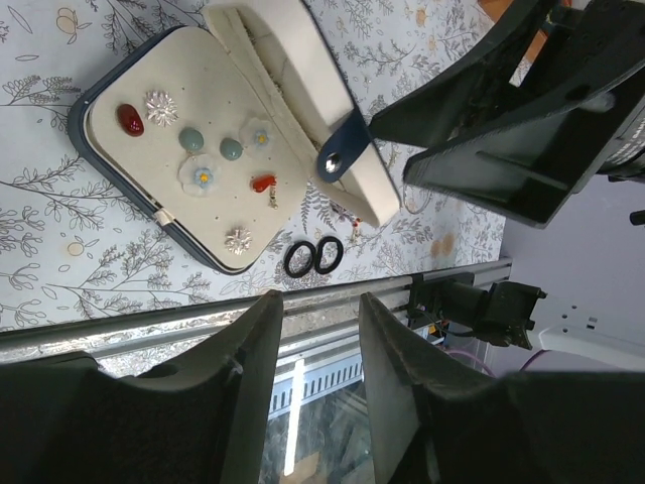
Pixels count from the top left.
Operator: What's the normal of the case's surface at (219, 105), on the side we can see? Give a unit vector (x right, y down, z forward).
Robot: x=0.69, y=0.20, z=-0.70
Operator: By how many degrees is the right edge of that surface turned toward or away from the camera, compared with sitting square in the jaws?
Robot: 44° away
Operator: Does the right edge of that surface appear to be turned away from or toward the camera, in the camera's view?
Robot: Away
